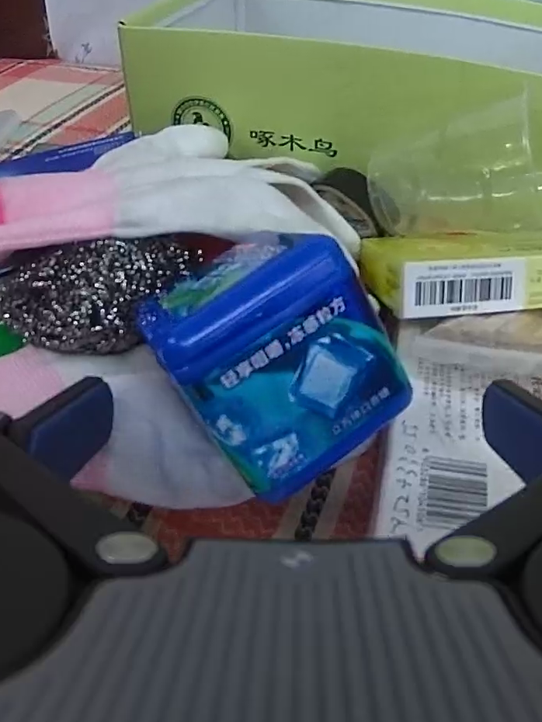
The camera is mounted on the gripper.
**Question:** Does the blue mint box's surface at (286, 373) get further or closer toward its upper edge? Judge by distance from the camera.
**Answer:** closer

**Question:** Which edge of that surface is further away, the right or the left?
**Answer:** right

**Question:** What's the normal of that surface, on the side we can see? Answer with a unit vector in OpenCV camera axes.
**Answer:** (0.28, 0.16, -0.95)

